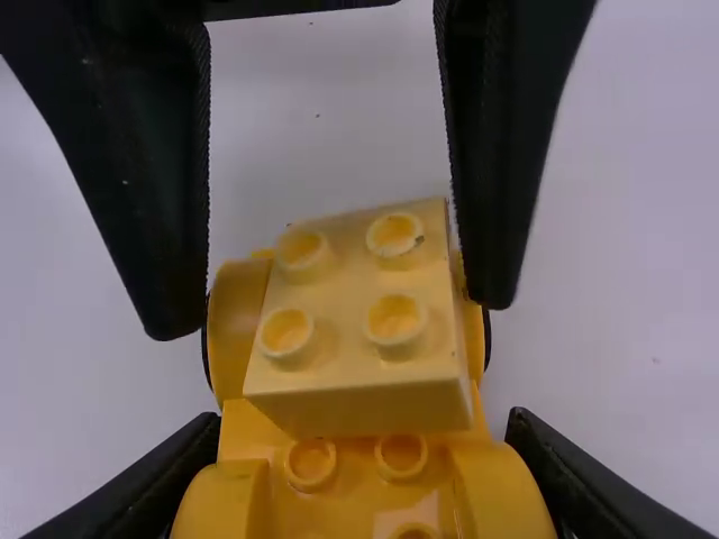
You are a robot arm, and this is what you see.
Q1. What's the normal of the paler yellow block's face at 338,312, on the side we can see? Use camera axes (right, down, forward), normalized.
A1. (-0.26, -0.57, -0.78)

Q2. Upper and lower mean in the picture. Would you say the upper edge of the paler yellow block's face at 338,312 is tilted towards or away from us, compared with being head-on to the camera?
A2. away

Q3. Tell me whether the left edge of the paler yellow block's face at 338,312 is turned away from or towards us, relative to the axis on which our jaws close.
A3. away

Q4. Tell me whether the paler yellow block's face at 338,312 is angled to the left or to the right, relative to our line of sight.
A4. left

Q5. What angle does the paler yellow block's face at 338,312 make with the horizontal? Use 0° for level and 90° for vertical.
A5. 14°

